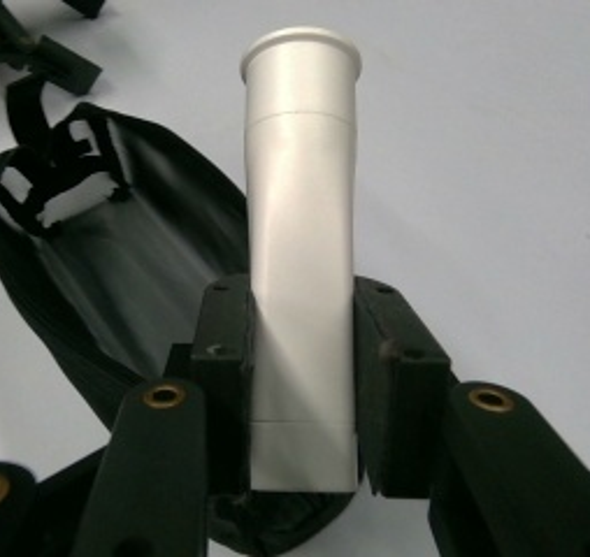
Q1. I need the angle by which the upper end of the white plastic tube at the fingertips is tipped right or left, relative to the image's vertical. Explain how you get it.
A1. Ends: upper 303,28; lower 309,492
Result: 1 deg left

